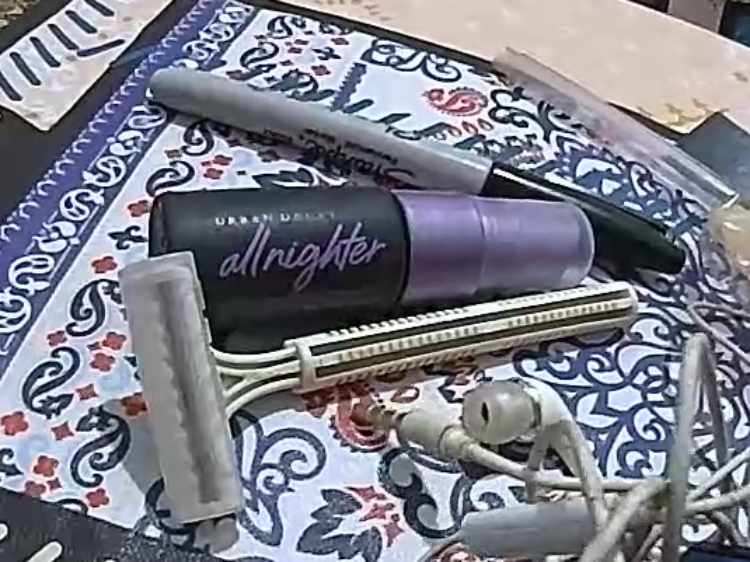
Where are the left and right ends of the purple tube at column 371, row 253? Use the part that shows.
column 150, row 264 and column 592, row 253
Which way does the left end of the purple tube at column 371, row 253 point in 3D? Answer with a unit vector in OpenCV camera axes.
x=-0.89, y=0.03, z=-0.46
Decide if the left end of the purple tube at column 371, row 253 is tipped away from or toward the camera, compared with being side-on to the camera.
Toward.
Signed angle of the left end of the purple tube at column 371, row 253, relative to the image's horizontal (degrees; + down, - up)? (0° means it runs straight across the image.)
1
